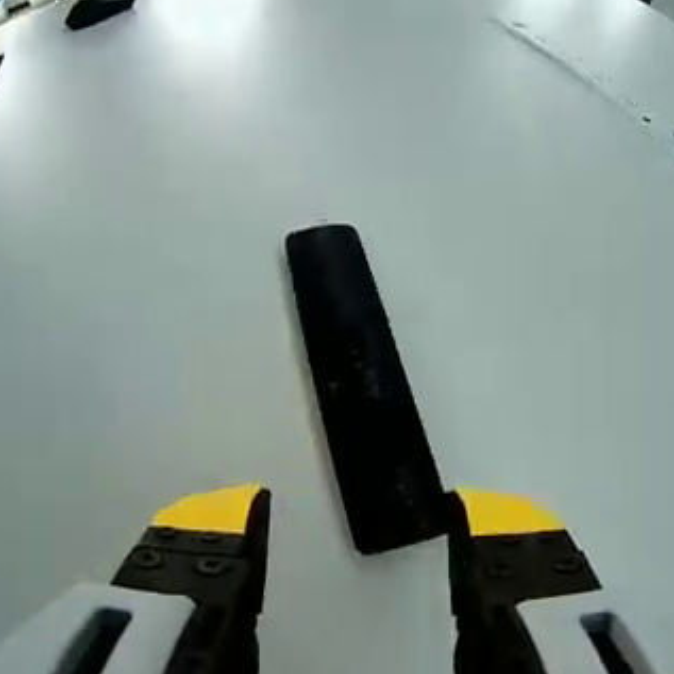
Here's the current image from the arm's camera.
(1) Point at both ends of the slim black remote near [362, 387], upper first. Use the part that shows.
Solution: [322, 226] and [402, 546]
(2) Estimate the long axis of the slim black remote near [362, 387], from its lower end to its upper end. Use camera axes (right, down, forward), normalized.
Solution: [-0.20, -0.87, 0.46]
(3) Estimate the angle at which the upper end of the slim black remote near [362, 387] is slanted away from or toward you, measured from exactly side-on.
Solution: 24° away from me
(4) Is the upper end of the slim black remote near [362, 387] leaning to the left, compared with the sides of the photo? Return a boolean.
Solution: true
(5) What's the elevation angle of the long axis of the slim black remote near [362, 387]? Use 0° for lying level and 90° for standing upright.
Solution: 0°
